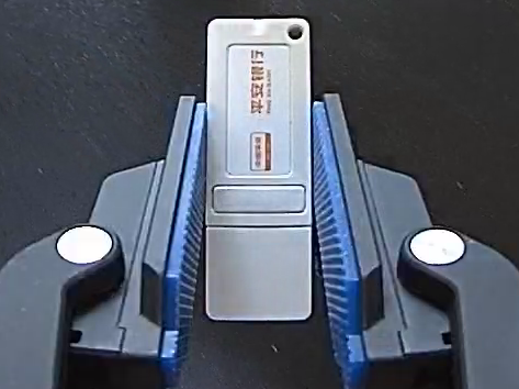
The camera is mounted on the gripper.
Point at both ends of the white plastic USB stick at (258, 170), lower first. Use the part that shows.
(262, 321) and (255, 18)
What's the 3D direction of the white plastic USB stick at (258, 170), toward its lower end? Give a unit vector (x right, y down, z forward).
x=0.02, y=1.00, z=-0.01
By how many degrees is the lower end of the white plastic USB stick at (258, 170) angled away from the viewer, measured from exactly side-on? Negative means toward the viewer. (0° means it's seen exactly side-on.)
-3
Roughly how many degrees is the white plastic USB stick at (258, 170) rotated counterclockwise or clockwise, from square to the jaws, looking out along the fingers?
counterclockwise by 2°
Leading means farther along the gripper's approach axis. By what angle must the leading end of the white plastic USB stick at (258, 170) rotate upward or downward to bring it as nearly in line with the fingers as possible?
turn it downward by 54°
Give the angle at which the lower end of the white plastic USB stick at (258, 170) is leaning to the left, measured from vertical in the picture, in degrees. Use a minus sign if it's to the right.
-1
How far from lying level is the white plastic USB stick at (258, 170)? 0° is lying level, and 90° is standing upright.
5°
